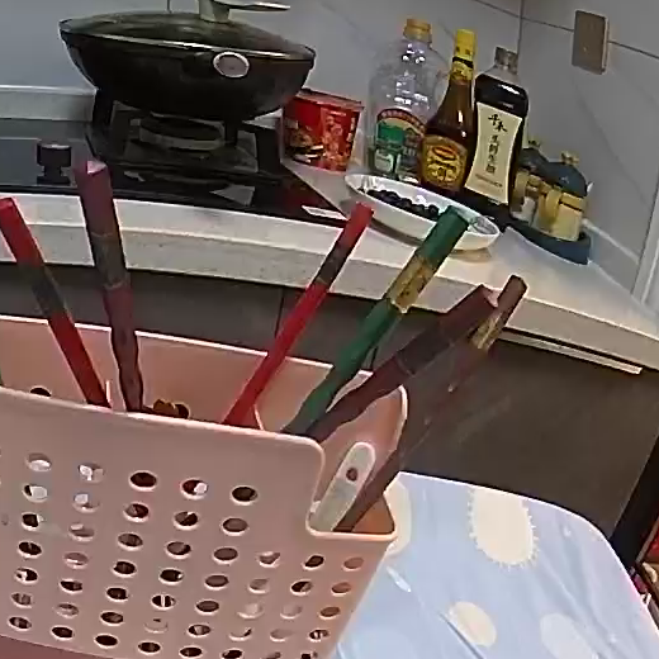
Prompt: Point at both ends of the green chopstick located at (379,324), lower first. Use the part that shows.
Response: (290,436) and (462,211)

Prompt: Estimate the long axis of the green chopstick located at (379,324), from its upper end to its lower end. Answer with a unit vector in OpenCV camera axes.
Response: [-0.60, 0.75, 0.28]

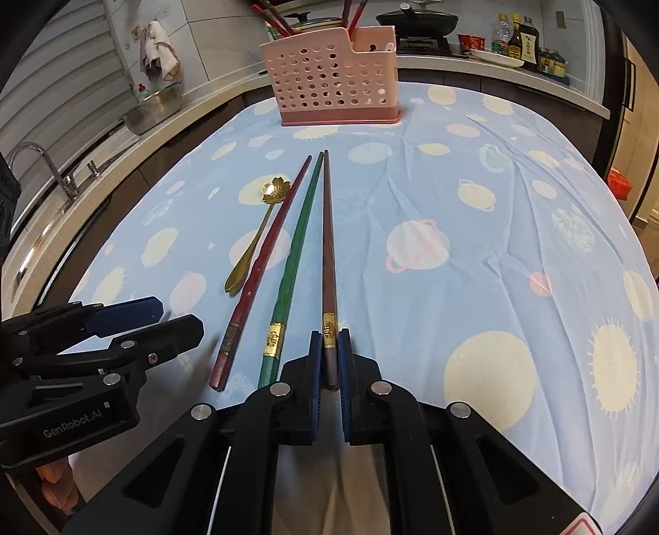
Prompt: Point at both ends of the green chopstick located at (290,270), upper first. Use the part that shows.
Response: (322,152) and (265,389)

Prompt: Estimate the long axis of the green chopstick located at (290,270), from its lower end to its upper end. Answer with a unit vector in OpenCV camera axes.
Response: [0.10, -0.78, 0.62]

